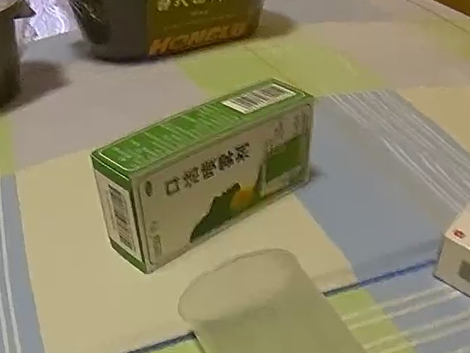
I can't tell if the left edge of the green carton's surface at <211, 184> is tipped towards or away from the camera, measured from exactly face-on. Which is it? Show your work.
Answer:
Normal (right, down, forward): x=0.68, y=0.37, z=-0.63
Result: towards
